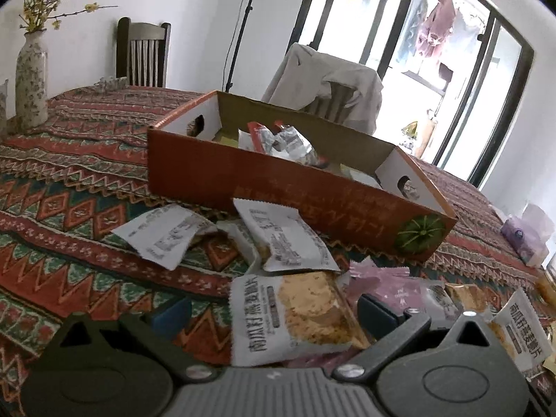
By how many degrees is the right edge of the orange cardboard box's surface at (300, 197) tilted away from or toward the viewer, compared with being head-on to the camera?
0 degrees
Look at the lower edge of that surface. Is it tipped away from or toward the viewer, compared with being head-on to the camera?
away
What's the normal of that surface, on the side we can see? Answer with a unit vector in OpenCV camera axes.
(-0.07, 0.59, -0.80)
